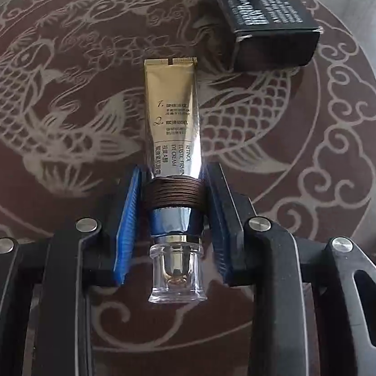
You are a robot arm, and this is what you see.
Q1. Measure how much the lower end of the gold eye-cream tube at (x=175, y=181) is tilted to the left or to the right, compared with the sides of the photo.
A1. To the right by 1°.

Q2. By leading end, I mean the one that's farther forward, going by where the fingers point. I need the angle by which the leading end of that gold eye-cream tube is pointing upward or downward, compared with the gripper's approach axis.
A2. Upward by 41°.

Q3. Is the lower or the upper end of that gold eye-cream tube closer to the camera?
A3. The lower end.

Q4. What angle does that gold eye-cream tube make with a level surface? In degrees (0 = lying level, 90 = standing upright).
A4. 4°.

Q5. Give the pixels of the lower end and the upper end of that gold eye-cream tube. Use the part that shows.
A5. (x=177, y=302) and (x=172, y=58)

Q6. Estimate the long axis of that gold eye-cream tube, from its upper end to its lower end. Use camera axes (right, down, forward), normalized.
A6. x=0.04, y=0.96, z=-0.28

